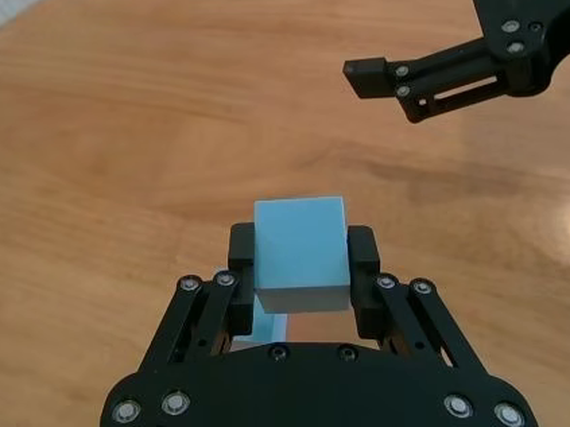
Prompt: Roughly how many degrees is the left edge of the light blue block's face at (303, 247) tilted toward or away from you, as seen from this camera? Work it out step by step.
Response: Normal (right, down, forward): [-0.09, -0.40, -0.91]
Result: Away from me by 3 degrees.

